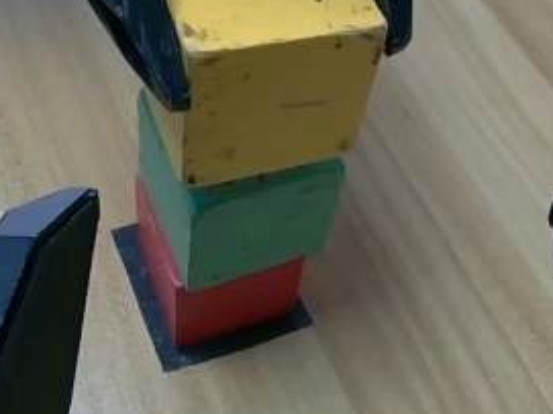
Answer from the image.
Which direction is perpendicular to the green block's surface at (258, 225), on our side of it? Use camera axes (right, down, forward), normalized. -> (0.37, 0.75, -0.55)
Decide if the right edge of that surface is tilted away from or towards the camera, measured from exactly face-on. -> away from the camera
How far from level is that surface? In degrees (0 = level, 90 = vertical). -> 84°
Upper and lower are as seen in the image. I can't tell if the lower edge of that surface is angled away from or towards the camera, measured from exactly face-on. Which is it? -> away from the camera
